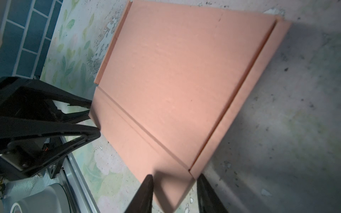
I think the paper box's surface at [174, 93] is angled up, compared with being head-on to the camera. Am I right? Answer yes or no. Yes
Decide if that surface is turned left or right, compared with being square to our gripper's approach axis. Left
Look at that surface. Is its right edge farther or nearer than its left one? Nearer
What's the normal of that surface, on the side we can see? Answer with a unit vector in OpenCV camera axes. [-0.51, -0.16, -0.84]
